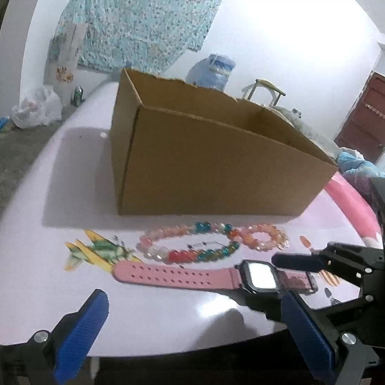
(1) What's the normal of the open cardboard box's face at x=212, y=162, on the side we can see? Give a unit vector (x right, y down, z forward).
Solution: [0.30, 0.68, -0.67]
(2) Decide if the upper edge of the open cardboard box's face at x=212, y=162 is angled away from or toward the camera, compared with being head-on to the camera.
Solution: toward
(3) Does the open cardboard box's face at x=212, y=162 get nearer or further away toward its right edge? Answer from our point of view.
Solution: further away
